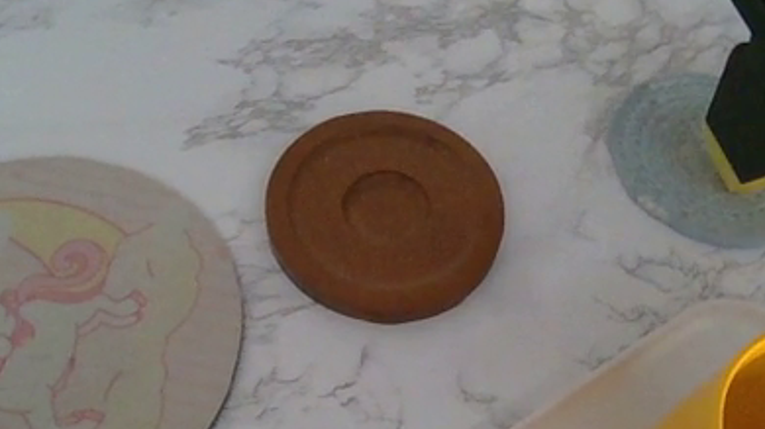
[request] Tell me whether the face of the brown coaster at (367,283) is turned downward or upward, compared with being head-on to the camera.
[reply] Upward.
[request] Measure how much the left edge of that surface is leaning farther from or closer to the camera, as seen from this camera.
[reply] 3° closer to the camera.
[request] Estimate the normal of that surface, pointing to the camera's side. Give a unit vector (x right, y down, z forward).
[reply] (0.06, -0.56, -0.83)
